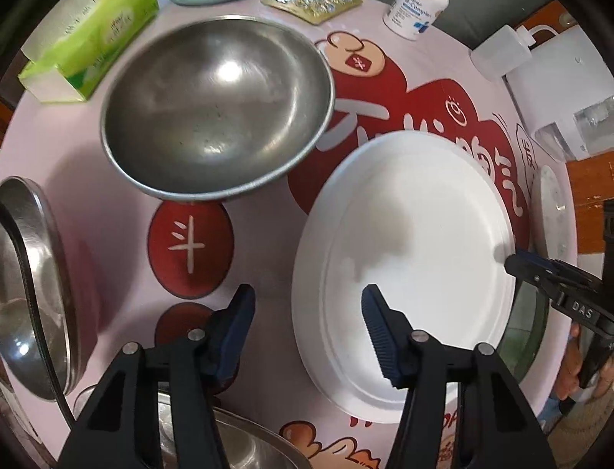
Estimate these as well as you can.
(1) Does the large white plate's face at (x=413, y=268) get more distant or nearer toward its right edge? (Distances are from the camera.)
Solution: more distant
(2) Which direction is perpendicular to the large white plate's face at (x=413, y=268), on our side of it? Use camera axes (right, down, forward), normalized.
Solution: x=0.23, y=-0.07, z=-0.97
